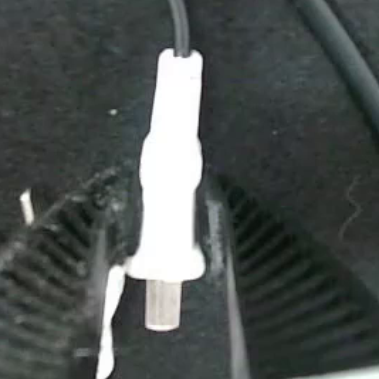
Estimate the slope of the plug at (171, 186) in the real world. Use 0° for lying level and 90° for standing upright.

22 degrees

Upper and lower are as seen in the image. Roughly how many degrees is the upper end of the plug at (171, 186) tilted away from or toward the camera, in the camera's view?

toward by 10 degrees

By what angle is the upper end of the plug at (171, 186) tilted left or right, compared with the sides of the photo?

right by 4 degrees

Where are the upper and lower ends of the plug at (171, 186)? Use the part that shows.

(179, 50) and (162, 330)

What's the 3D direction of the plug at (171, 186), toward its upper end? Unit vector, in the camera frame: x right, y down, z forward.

x=0.06, y=-0.98, z=-0.17

